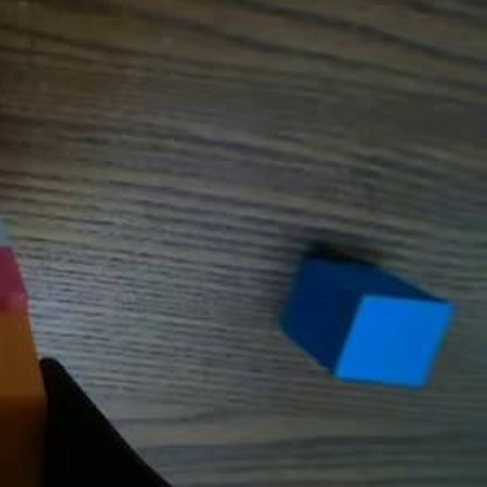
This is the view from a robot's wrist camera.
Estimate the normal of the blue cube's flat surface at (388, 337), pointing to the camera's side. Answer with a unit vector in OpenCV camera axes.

x=0.45, y=0.32, z=-0.83

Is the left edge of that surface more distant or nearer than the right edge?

Nearer.

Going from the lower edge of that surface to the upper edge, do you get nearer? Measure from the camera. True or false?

True.

